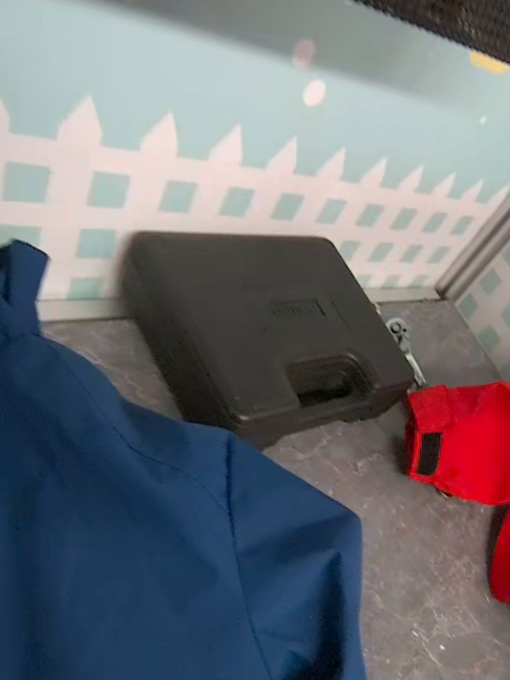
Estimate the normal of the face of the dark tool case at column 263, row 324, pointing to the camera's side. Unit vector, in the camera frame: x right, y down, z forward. [0.41, -0.65, -0.63]
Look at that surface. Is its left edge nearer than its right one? Yes
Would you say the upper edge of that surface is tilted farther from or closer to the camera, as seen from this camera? Farther from the camera
